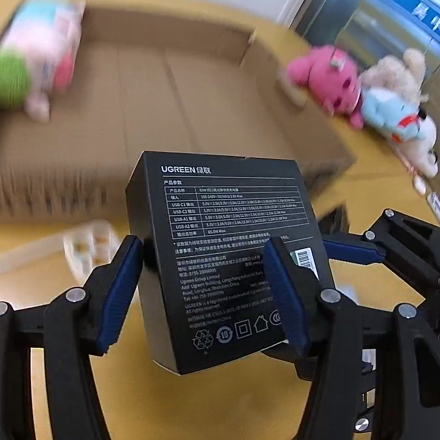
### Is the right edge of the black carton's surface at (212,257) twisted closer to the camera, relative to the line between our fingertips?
No.

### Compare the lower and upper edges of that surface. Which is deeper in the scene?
Upper.

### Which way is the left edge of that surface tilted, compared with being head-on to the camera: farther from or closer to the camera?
Closer.

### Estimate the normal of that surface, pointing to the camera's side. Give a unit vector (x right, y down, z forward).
(0.44, -0.27, -0.86)

